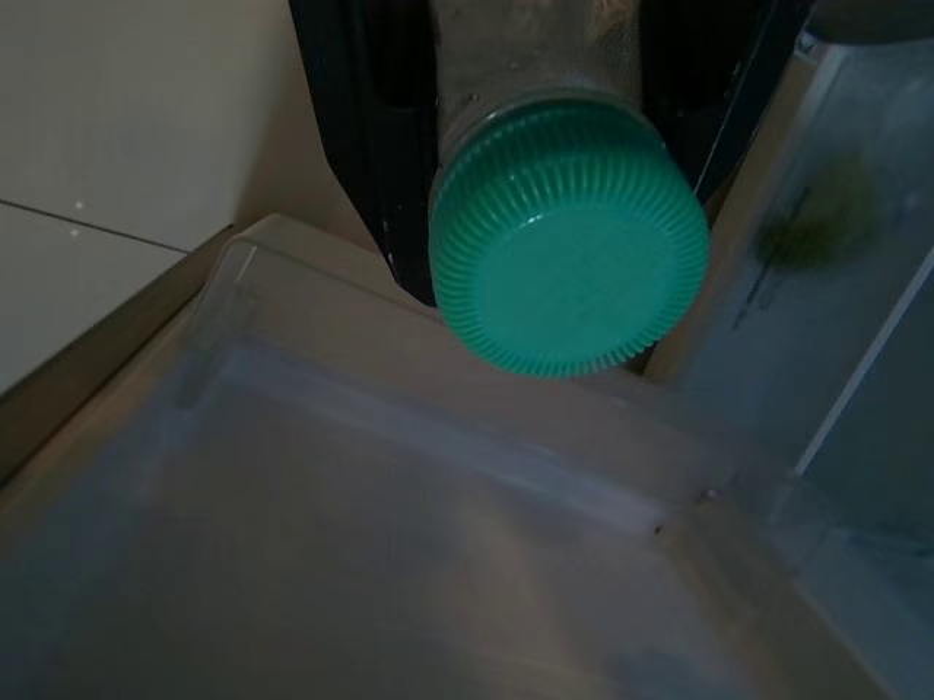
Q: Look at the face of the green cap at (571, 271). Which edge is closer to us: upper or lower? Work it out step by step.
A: Normal (right, down, forward): x=0.09, y=0.64, z=-0.76
Result: Upper
